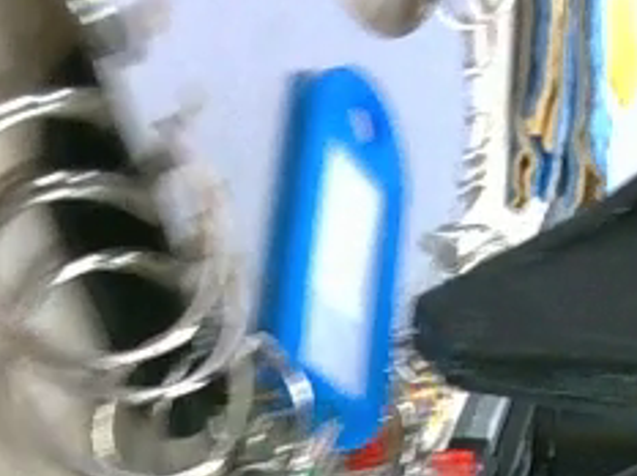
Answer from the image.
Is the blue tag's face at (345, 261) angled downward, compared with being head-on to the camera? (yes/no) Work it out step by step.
Normal (right, down, forward): [0.86, -0.18, -0.48]
Result: no
